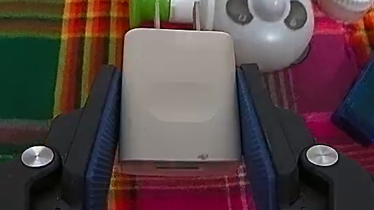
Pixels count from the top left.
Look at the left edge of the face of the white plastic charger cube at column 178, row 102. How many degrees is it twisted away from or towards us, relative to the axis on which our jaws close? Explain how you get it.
Normal (right, down, forward): [0.07, -0.29, -0.95]
Line between the fingertips: [1.00, 0.00, 0.04]
Result: towards us by 2°

